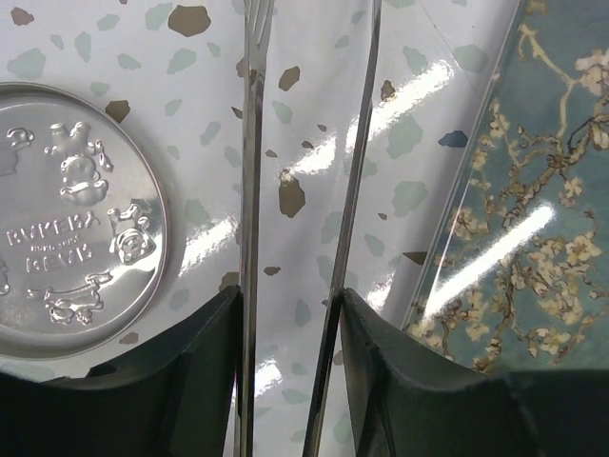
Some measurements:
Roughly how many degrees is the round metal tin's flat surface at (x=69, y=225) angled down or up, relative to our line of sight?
Down by 6 degrees
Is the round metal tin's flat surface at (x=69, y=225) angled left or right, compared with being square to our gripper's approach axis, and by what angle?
0 degrees
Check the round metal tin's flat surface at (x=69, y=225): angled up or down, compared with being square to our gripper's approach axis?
Up
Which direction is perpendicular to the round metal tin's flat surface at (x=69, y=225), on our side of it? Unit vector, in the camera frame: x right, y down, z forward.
[0.00, 0.09, -1.00]
